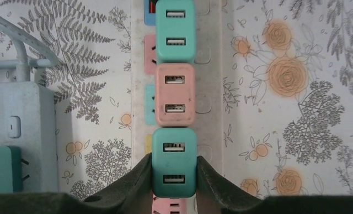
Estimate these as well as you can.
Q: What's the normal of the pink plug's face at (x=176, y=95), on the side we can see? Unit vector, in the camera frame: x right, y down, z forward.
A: [0.01, -0.15, -0.99]
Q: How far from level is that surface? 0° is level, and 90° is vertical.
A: 2 deg
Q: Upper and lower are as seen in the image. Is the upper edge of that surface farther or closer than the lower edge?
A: farther
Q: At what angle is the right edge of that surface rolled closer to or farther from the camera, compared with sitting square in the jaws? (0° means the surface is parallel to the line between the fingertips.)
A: farther by 1 deg
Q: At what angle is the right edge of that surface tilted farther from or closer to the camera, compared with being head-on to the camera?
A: farther by 1 deg
